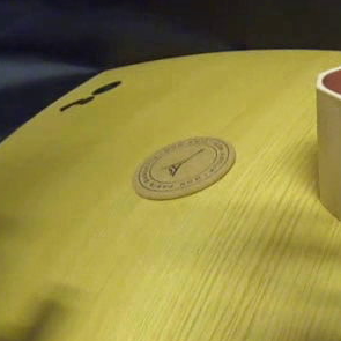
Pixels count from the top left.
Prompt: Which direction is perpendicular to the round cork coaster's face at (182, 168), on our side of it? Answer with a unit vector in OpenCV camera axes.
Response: (-0.34, -0.77, -0.54)

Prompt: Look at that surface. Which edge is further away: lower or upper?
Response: Upper.

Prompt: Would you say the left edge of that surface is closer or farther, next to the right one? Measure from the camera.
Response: Farther.

